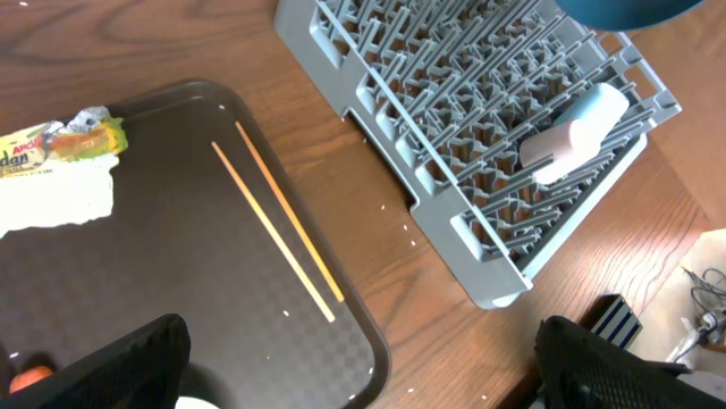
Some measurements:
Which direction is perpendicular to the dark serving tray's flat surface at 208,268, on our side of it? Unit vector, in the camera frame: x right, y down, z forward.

x=0.33, y=-0.29, z=-0.90

